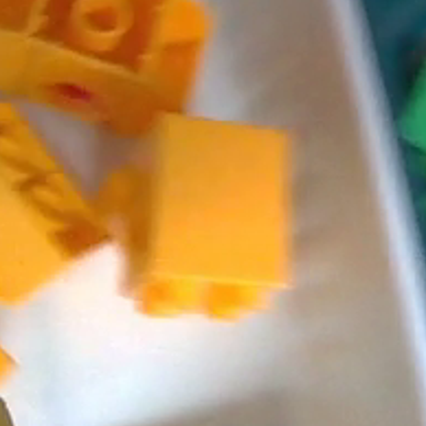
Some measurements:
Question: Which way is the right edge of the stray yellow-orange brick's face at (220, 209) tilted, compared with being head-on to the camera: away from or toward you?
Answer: Away from me.

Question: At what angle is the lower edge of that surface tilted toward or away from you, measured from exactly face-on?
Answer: Toward me by 14°.

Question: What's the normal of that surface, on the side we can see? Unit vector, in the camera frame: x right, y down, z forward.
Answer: (0.29, -0.24, -0.93)

